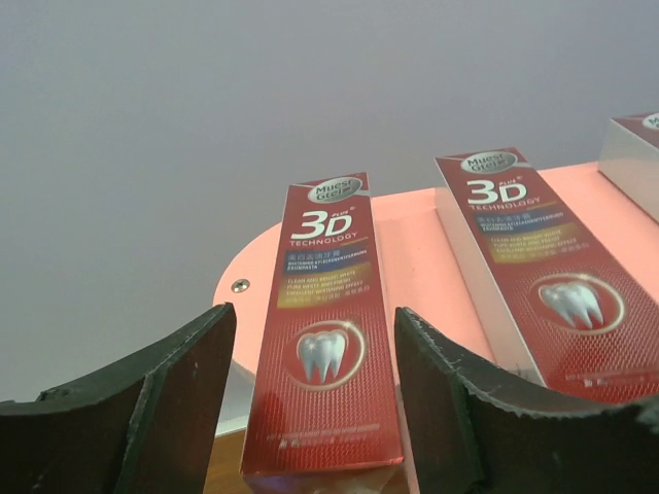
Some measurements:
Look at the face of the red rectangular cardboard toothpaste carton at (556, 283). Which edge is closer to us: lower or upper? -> the lower edge
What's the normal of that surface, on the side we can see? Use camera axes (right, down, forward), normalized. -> (-0.18, -0.81, -0.57)
